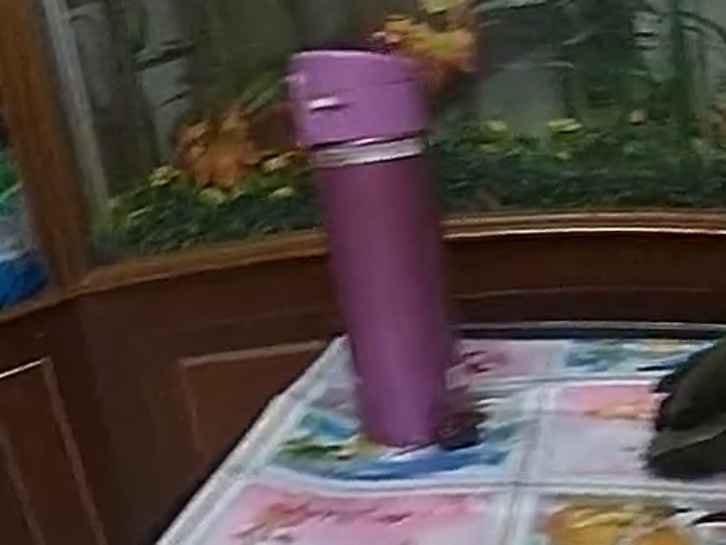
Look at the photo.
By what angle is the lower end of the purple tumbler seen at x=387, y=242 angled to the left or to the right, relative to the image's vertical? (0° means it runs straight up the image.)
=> right by 9°
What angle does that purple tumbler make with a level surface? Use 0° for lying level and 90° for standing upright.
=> 87°
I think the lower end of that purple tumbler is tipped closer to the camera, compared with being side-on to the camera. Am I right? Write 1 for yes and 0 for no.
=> 0
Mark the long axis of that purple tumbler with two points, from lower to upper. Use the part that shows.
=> x=416, y=444 and x=354, y=44
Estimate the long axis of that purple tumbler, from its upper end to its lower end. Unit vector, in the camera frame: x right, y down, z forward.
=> (0.15, 0.97, 0.21)
